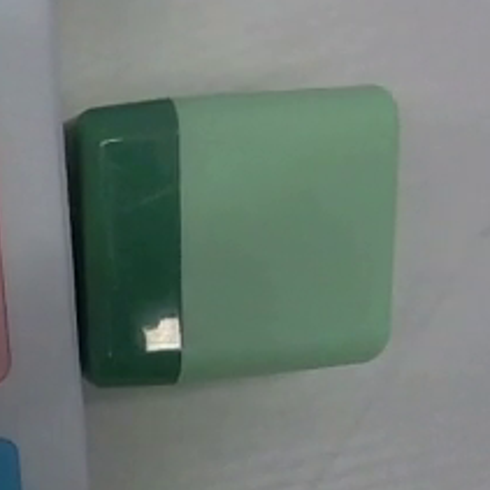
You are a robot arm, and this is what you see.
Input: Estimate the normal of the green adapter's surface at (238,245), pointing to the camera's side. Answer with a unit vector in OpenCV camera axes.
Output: [0.40, -0.02, -0.91]
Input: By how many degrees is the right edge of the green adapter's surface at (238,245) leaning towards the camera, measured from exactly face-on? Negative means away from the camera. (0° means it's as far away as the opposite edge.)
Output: -23
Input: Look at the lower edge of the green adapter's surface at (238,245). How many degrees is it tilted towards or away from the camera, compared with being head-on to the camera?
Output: 1 deg towards
